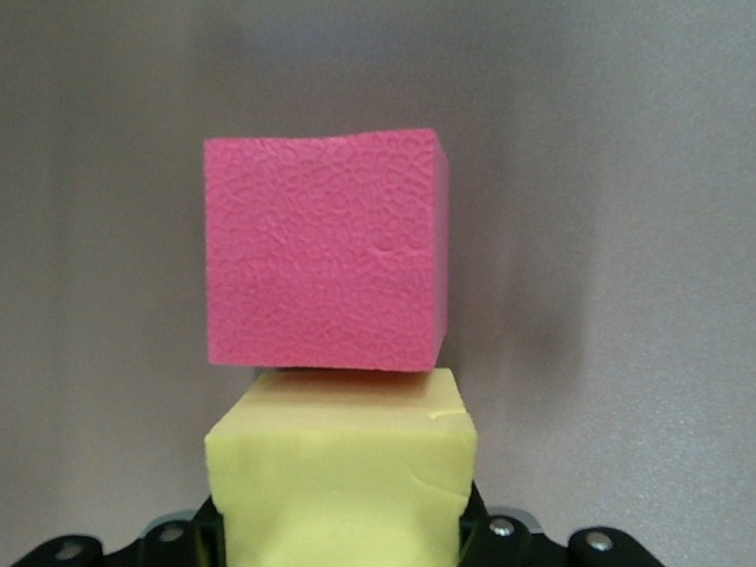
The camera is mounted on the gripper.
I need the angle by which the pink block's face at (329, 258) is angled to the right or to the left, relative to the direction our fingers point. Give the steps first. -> Normal (right, down, forward): [-0.19, 0.03, -0.98]
Fingers: [0.00, -0.11, 0.99]
Result: to the left by 11°
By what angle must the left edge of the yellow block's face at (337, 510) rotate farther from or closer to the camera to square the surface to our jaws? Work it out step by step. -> Normal (right, down, forward): [-0.04, 0.11, -0.99]
Line between the fingertips: [1.00, -0.01, -0.01]
Result: turn it closer to the camera by 2°
